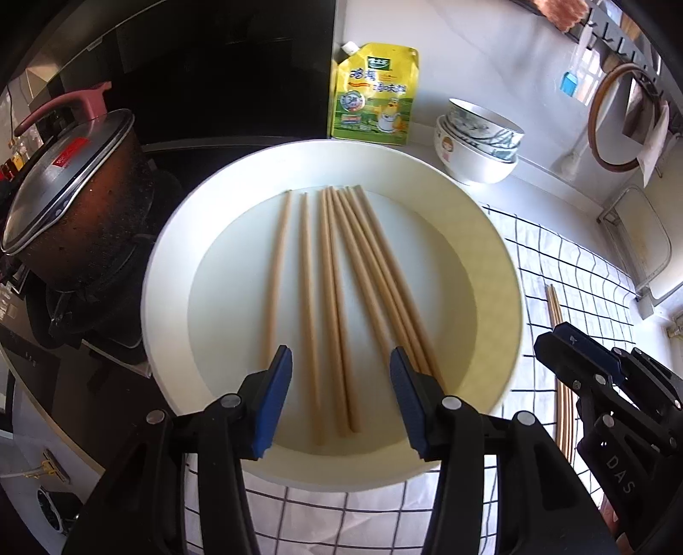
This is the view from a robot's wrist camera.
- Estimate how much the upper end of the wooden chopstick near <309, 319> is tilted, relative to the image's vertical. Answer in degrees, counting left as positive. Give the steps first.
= Ends: upper <304, 192>; lower <320, 444>
Result: 4
